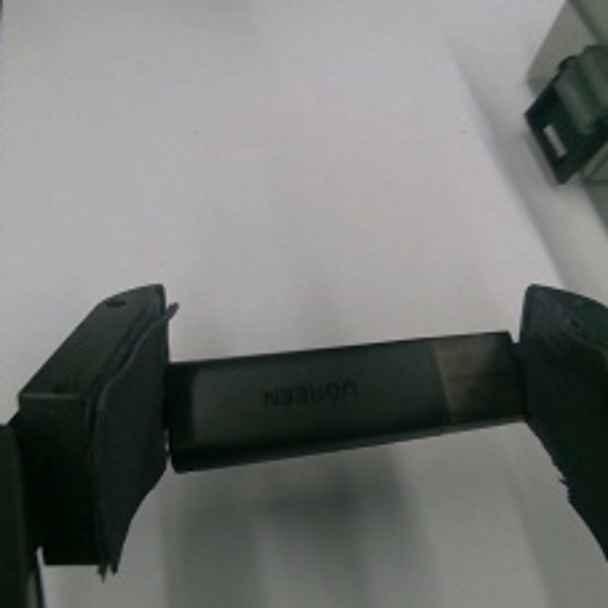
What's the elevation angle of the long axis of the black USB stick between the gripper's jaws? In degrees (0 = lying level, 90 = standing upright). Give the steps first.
Ends: left (167, 424); right (517, 373)
Axis, right to left (right, down, forward): [-0.98, 0.12, -0.14]
Up: [0.14, -0.47, -0.87]
Result: 4 degrees
